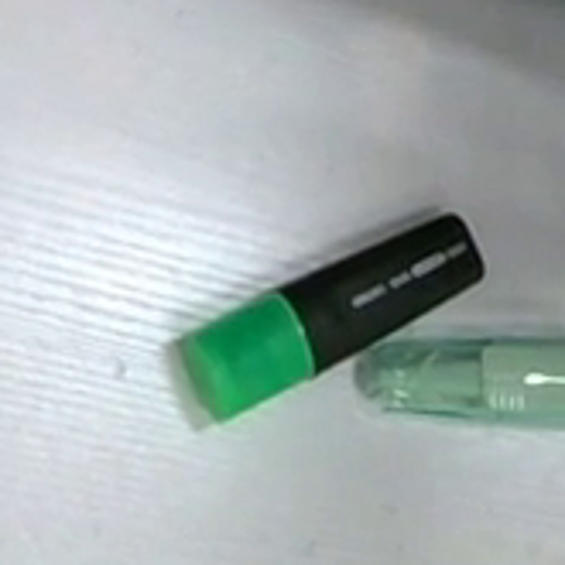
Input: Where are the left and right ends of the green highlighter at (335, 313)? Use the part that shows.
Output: (191, 384) and (474, 242)
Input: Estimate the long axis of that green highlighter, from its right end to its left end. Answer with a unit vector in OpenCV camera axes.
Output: x=-0.81, y=0.36, z=-0.47
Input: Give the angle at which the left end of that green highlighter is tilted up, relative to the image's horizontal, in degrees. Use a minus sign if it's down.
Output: -27
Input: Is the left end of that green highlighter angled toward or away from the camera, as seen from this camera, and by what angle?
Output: 30° toward
